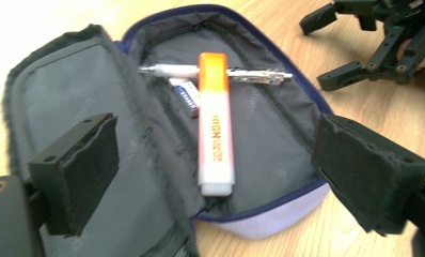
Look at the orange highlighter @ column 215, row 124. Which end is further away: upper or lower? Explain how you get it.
Ends: lower column 218, row 195; upper column 211, row 52
Axis, upper to lower (right, down, forward): x=0.04, y=0.91, z=-0.42
Result: upper
